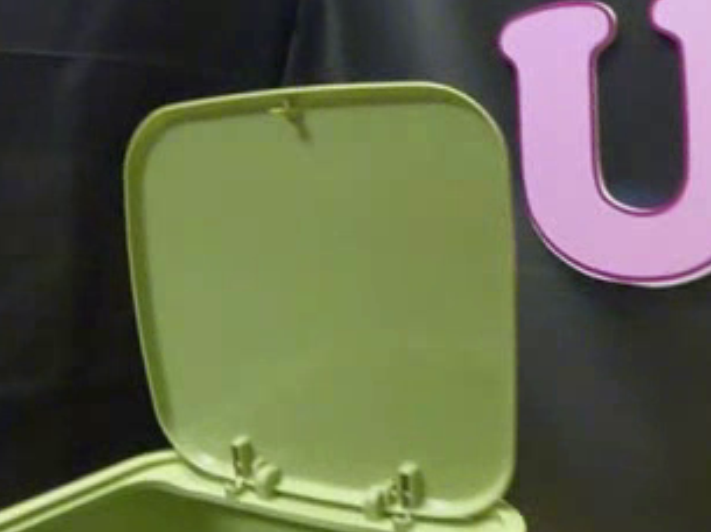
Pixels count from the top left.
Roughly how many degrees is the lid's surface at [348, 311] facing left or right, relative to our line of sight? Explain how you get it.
Normal (right, down, forward): [-0.49, 0.13, -0.86]
Result: Left by 31 degrees.
